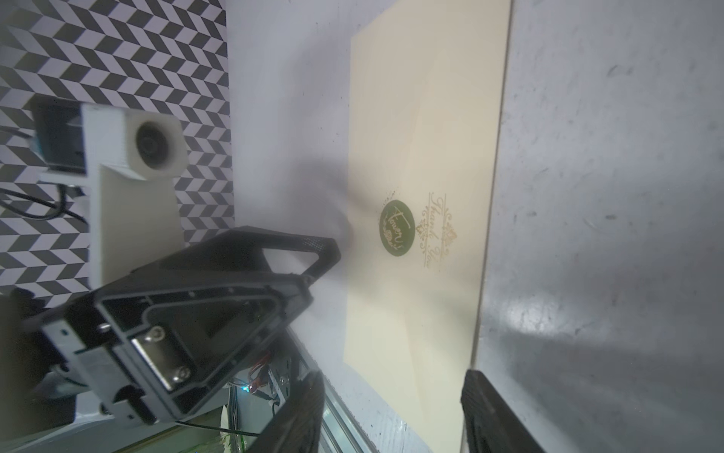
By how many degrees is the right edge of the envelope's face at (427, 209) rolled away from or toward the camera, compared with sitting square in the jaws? 49 degrees toward the camera.
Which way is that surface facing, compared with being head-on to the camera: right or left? Left.
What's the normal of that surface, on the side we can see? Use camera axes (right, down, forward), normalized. x=-0.81, y=0.07, z=-0.59
